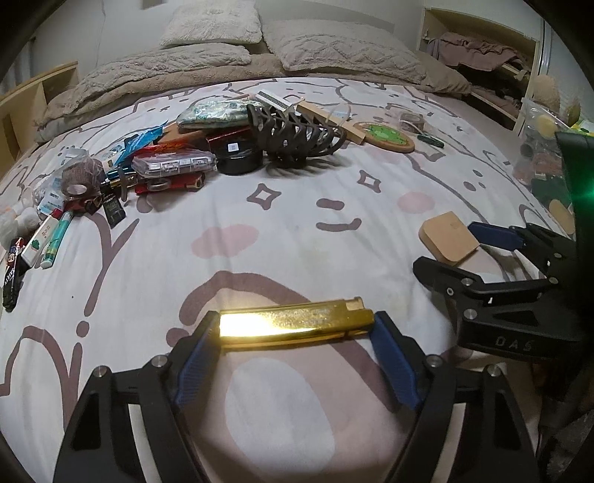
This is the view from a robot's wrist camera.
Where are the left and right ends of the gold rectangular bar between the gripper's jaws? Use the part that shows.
x=219, y=332 and x=373, y=312
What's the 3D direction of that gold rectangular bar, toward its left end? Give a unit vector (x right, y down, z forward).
x=-0.99, y=0.11, z=-0.08
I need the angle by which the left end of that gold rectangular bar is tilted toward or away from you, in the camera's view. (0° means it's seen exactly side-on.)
toward by 2 degrees
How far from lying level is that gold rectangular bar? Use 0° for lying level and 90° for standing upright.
3 degrees
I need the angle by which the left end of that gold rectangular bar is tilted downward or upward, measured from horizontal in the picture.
down by 7 degrees
